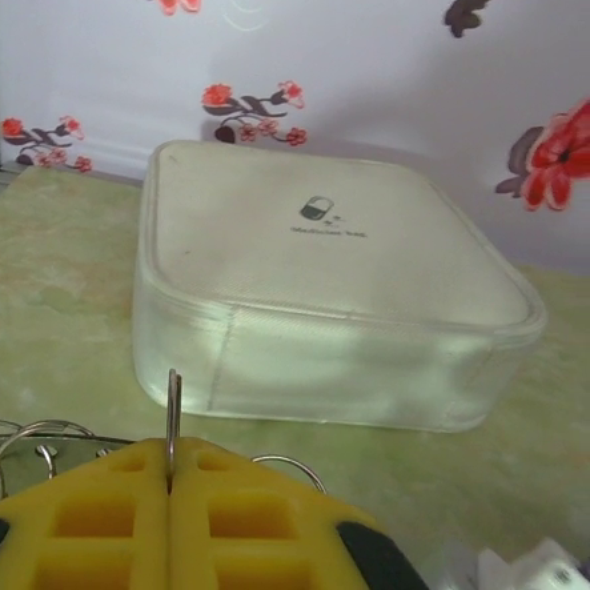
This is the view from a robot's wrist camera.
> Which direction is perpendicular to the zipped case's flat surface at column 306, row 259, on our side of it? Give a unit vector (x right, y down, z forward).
x=0.26, y=-0.76, z=-0.60
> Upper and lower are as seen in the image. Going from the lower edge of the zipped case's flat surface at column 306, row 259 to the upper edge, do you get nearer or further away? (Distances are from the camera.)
Further away
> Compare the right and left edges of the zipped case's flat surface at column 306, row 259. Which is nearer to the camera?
The left edge
